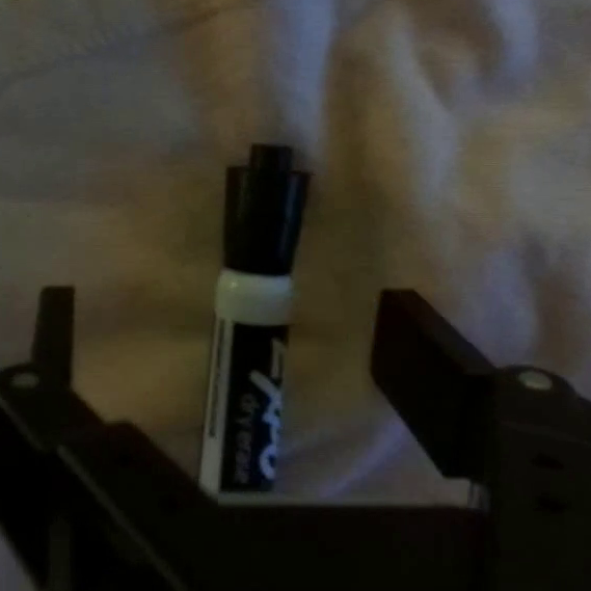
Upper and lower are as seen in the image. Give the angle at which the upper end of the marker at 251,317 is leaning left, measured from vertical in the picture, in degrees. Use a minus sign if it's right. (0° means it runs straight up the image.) -5
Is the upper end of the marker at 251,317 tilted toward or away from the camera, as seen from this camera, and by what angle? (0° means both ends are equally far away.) Toward the camera by 11°
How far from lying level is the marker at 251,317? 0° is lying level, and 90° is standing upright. 5°
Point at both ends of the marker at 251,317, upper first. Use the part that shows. 265,145 and 237,497
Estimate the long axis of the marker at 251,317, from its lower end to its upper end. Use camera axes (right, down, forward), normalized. (0.09, -0.99, -0.14)
